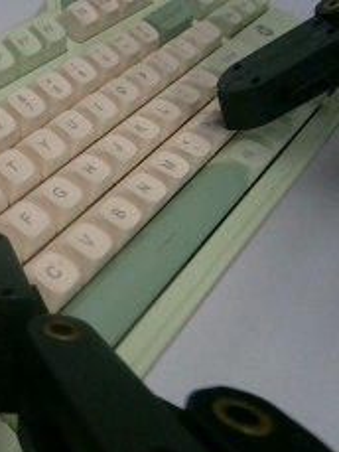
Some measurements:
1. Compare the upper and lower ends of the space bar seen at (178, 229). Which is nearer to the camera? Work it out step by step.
Ends: upper (297, 102); lower (83, 331)
Axis, lower to upper (right, down, forward): x=0.43, y=-0.51, z=0.75
Result: lower
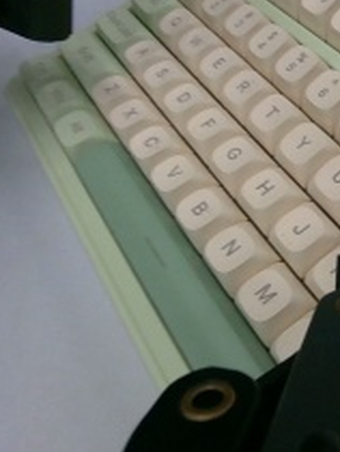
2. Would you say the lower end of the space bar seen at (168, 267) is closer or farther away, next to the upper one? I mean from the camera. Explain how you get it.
Ends: lower (247, 385); upper (86, 143)
Axis, upper to lower (right, down, forward): x=0.42, y=0.62, z=-0.66
Result: closer
